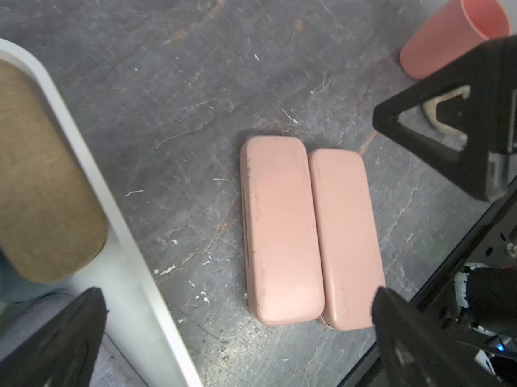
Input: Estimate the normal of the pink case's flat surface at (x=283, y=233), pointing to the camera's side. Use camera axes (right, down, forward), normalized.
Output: [0.33, -0.15, -0.93]
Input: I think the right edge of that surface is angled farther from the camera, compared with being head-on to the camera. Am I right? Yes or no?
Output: Yes
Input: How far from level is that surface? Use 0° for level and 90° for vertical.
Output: 1 deg
